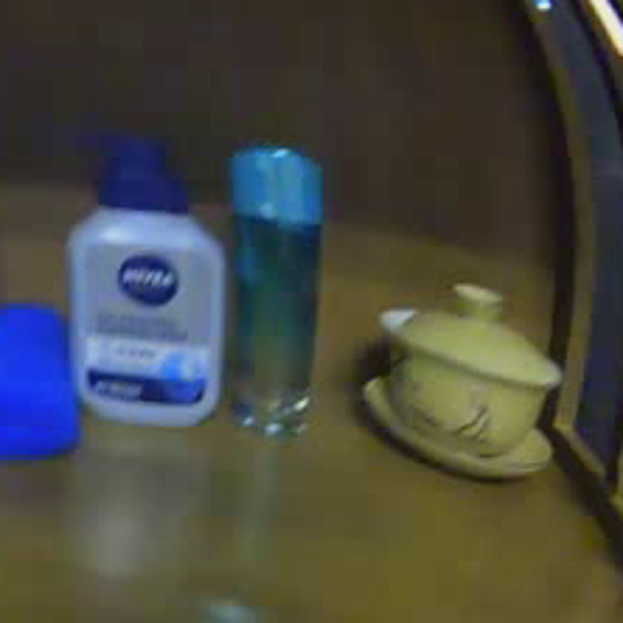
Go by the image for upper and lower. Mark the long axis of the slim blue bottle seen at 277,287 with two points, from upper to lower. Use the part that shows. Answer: 276,145 and 261,432
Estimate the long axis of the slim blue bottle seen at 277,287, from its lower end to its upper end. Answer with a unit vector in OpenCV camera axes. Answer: x=0.17, y=-0.94, z=-0.31
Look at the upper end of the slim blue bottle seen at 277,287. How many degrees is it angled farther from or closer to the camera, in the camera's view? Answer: 18° closer.
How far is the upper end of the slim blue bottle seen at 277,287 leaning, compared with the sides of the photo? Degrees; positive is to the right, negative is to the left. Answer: 3
